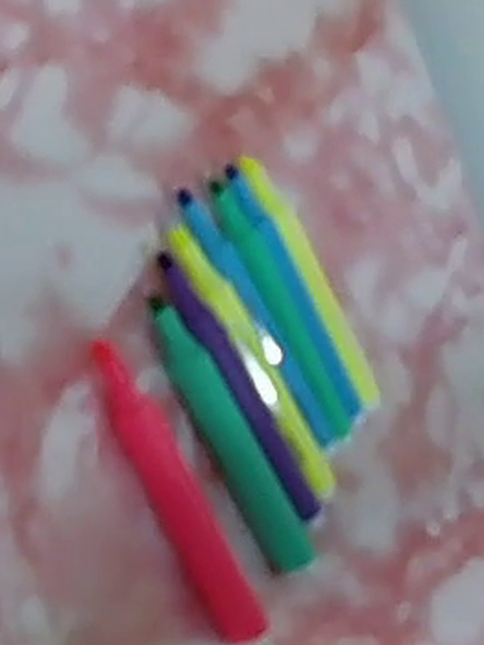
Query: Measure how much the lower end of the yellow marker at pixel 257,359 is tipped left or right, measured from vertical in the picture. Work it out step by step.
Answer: Ends: lower 335,493; upper 178,224
Result: right by 30 deg
